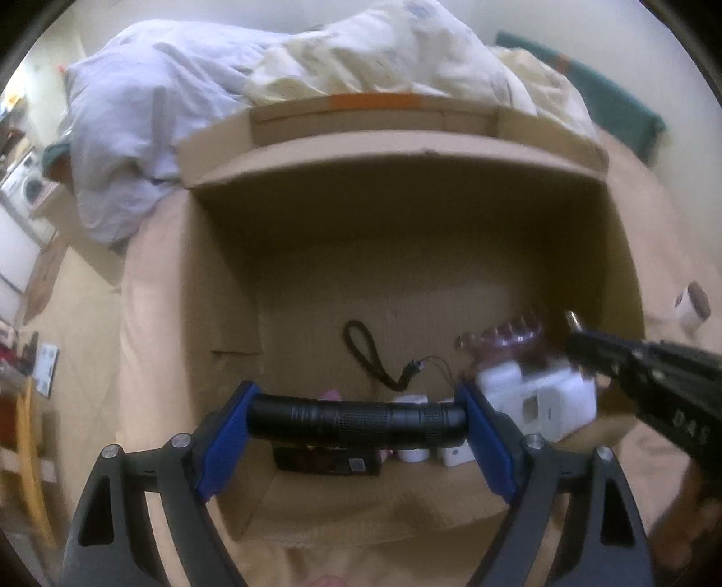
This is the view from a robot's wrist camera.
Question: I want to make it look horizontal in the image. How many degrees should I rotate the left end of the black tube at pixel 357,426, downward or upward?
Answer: Turn it down by 3 degrees.

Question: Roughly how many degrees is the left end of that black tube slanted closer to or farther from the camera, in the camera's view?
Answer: Farther by 5 degrees.

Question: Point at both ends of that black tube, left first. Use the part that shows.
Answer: 247,415 and 466,424

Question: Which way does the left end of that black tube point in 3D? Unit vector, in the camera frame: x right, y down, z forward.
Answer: x=-1.00, y=-0.01, z=0.08

